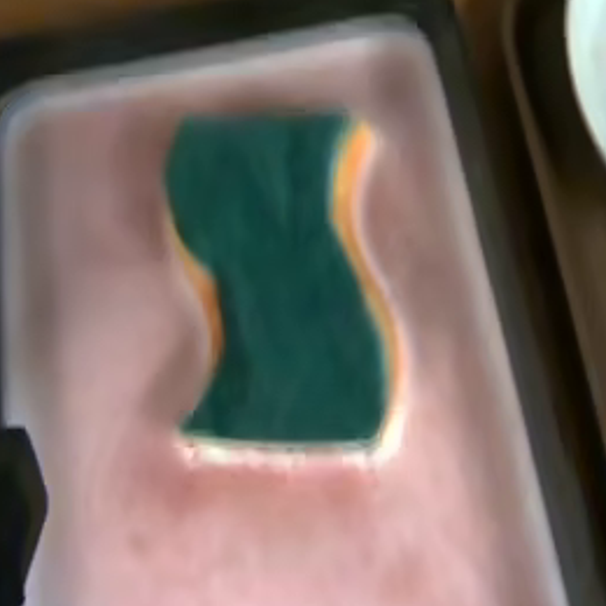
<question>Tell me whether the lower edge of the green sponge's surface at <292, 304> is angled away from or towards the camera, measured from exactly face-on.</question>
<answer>towards the camera</answer>
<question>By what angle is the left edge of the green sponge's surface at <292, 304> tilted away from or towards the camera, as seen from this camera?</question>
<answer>8 degrees away from the camera</answer>
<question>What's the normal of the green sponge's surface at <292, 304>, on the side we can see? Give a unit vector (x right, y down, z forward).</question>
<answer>[-0.12, -0.22, -0.97]</answer>
